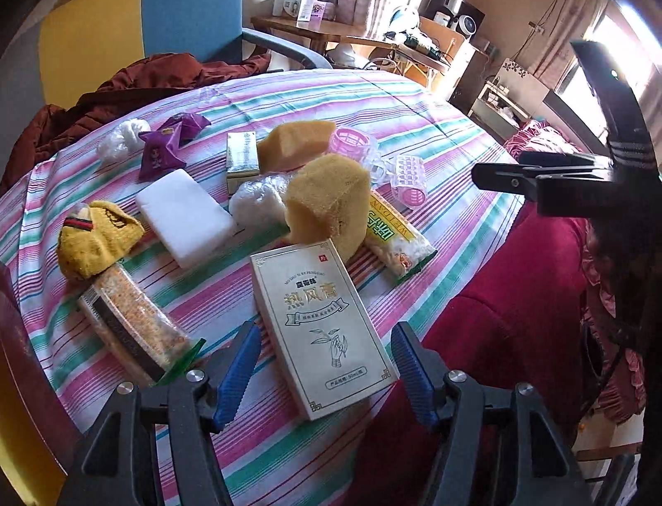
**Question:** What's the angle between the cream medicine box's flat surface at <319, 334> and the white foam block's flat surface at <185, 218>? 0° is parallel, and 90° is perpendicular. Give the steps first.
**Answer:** Normal (right, down, forward): [0.21, -0.52, -0.83]
Other normal: [0.25, -0.52, -0.82]
Result: 2°

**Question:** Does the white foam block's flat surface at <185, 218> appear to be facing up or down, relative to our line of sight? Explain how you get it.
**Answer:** Normal (right, down, forward): [0.25, -0.52, -0.82]
Result: up

